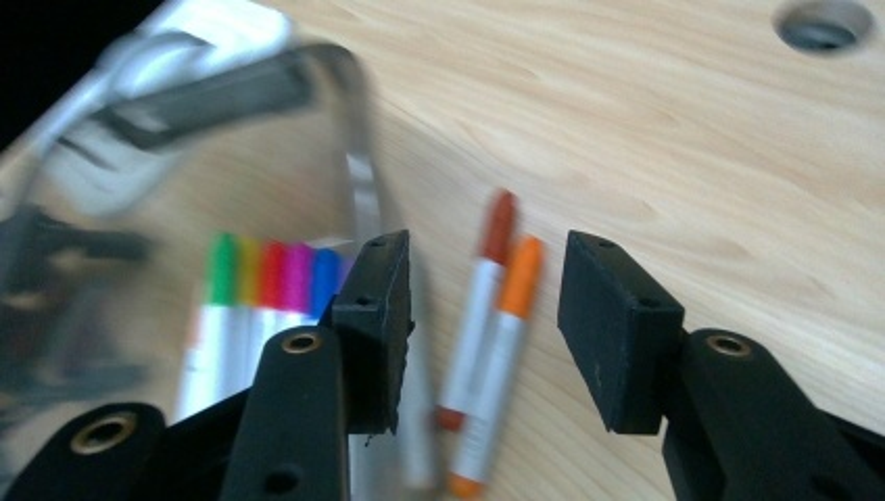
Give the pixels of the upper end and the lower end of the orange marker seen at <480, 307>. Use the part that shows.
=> <509, 191> and <449, 430>
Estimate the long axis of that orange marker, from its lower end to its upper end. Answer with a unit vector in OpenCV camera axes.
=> [0.27, -0.90, 0.33]
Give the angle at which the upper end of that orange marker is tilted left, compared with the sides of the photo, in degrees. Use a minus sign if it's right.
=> -14
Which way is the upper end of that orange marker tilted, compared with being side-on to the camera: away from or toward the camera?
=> Away
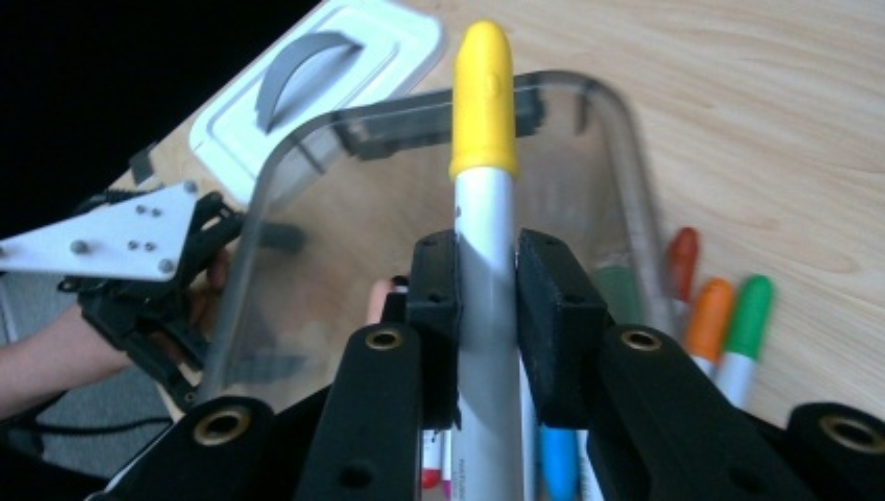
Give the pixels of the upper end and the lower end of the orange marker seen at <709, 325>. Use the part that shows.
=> <720, 279> and <698, 371>
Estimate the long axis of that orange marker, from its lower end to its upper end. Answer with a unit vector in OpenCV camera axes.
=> [0.39, -0.88, 0.28]
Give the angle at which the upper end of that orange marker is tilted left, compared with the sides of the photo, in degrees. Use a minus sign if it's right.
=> -13
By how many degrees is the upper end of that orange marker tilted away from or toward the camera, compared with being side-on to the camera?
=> Away by 18°
